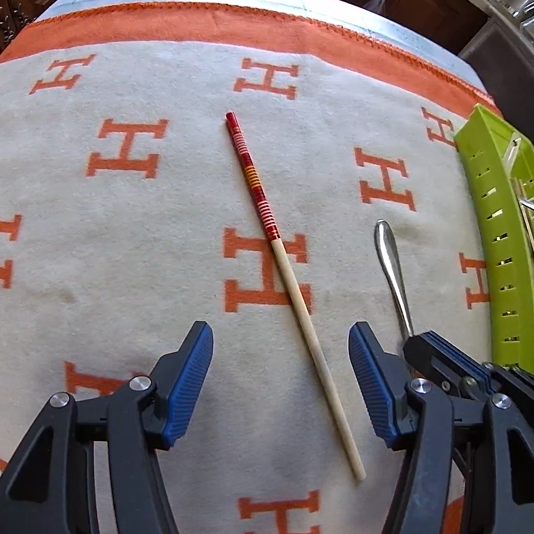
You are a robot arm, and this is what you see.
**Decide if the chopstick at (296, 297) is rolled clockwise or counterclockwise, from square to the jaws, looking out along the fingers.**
counterclockwise

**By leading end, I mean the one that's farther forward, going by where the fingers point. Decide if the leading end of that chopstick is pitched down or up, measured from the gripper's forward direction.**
up

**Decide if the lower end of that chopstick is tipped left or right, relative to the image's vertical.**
right

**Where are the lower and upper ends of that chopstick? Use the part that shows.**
(362, 480) and (228, 112)

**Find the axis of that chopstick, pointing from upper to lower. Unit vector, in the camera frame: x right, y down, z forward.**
x=0.33, y=0.93, z=-0.13

